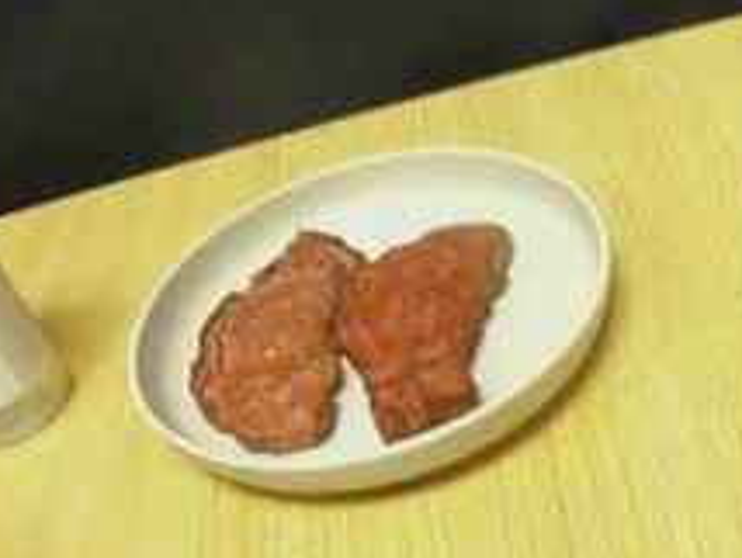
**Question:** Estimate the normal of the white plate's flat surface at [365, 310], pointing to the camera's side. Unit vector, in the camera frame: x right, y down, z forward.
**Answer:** [-0.32, -0.71, -0.63]

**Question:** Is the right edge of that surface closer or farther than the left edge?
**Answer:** closer

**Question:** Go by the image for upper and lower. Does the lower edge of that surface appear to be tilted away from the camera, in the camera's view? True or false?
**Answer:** false

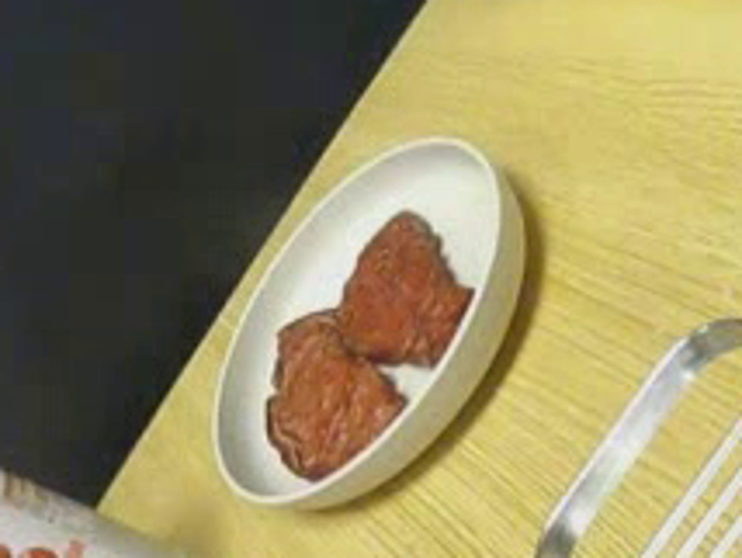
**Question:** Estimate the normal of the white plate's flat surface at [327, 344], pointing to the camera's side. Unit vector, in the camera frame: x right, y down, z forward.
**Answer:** [-0.73, -0.48, -0.48]

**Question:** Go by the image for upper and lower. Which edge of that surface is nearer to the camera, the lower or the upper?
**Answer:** lower

